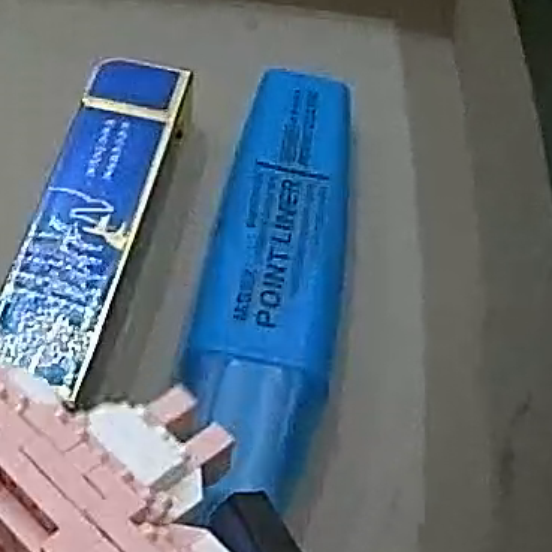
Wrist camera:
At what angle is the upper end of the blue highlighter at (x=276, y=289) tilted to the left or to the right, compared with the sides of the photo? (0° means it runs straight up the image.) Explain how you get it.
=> Ends: upper (x=298, y=71); lower (x=241, y=506)
Result: 7 degrees right
